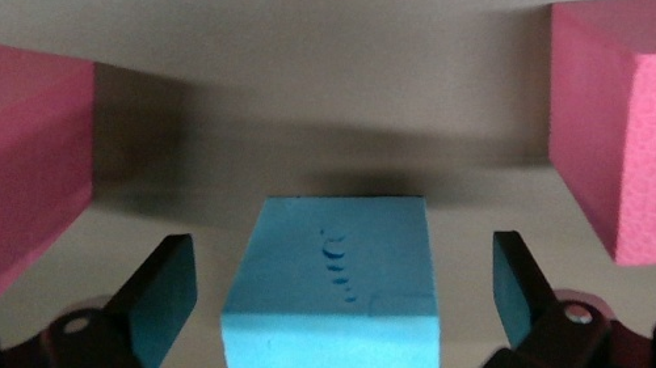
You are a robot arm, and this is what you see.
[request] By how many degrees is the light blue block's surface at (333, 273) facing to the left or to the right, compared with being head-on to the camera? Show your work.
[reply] Normal (right, down, forward): [-0.05, -0.85, -0.52]
Result: 5° left
